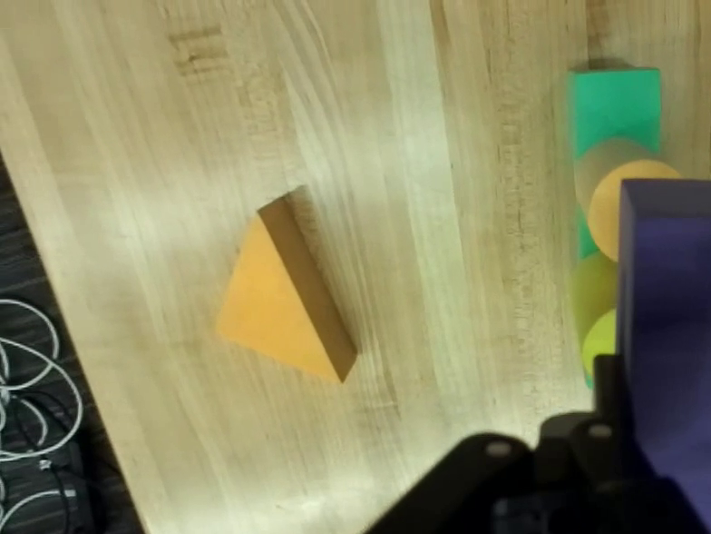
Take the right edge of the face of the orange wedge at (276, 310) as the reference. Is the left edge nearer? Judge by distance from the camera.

nope

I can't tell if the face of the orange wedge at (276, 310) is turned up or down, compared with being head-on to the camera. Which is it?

down

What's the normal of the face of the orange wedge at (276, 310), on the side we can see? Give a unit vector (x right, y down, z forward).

x=-0.22, y=0.29, z=-0.93

